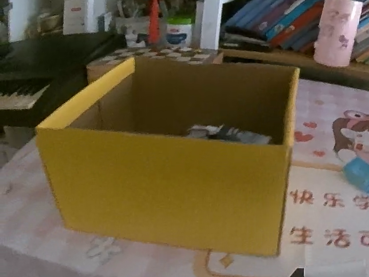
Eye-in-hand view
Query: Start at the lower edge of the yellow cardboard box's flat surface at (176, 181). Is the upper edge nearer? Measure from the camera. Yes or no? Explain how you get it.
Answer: Normal (right, down, forward): x=-0.29, y=0.48, z=-0.83
Result: Yes
